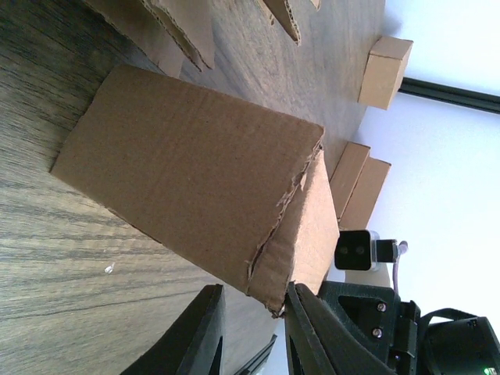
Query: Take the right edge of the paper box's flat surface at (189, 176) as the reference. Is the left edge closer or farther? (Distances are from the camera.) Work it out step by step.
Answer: Normal (right, down, forward): [-0.20, -0.22, -0.95]
Result: farther
